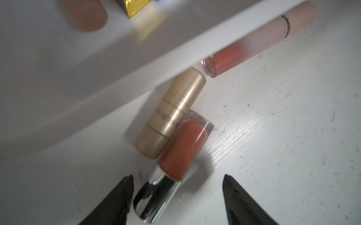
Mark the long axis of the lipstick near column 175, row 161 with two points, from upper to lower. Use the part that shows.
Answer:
column 202, row 116 and column 141, row 220
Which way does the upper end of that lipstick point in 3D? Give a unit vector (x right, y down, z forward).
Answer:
[0.54, -0.84, 0.07]
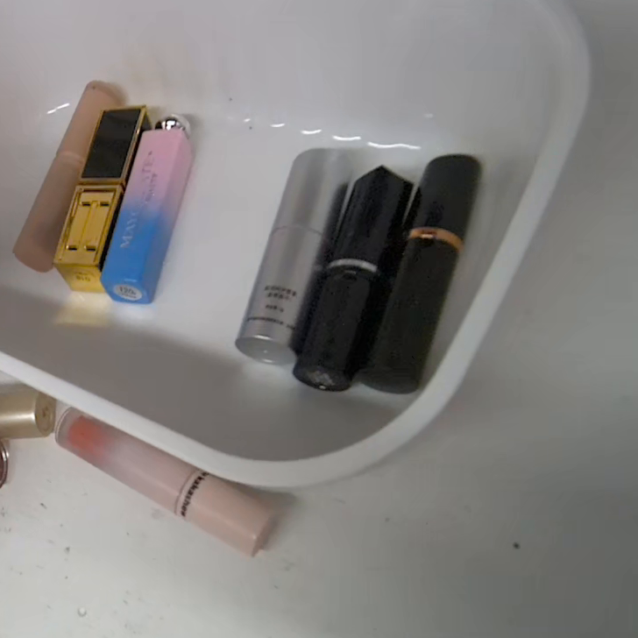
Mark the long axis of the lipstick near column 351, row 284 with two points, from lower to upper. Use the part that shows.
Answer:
column 320, row 388 and column 385, row 167
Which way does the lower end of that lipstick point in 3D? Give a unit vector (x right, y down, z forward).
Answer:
[-0.23, 0.89, -0.39]
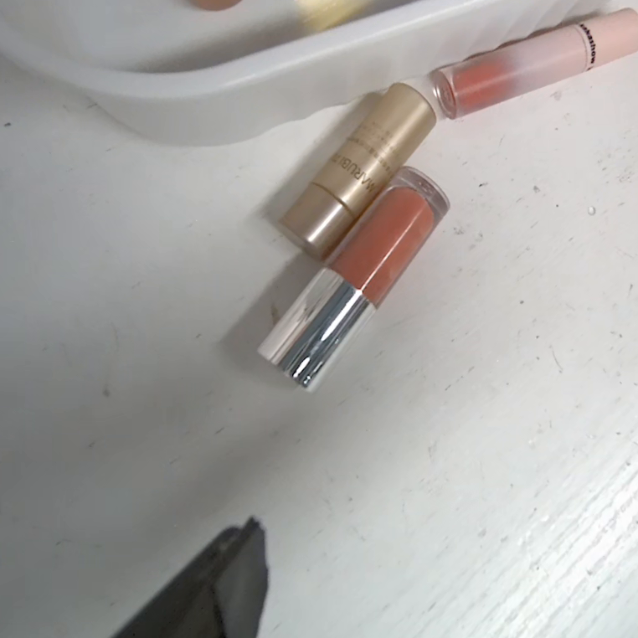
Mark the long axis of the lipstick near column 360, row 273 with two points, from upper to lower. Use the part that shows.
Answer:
column 429, row 178 and column 285, row 374
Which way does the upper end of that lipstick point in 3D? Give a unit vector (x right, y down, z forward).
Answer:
[0.60, -0.79, 0.09]
